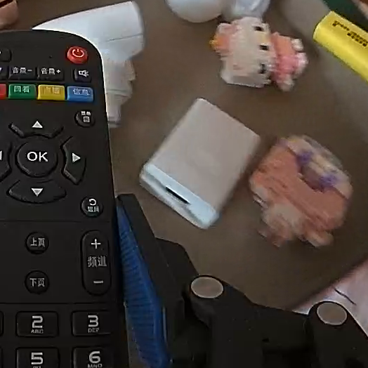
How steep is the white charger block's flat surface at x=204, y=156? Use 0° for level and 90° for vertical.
1 degree
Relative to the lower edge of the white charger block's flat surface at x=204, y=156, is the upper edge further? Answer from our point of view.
Yes
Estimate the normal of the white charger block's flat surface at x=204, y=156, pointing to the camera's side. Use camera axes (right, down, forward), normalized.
[0.29, -0.42, -0.86]
